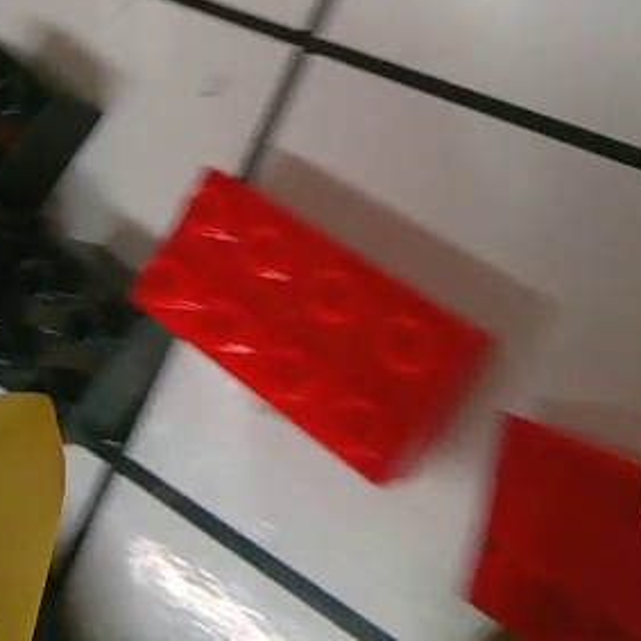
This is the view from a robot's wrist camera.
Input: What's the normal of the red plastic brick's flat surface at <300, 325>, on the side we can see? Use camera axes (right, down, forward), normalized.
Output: (-0.41, -0.04, -0.91)
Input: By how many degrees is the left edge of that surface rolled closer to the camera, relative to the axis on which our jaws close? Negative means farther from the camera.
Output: -23
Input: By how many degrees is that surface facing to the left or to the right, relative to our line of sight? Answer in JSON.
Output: {"direction": "left", "degrees": 26}
